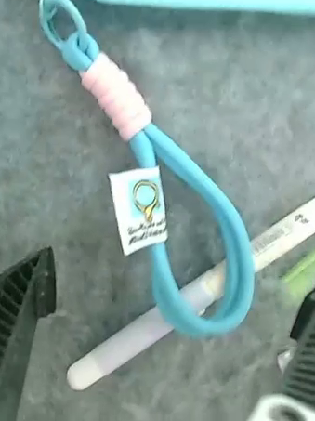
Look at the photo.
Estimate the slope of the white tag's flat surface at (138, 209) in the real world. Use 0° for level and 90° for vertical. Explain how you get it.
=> Normal (right, down, forward): [0.51, 0.12, -0.85]
Up: [0.28, 0.20, -0.94]
Result: 15°
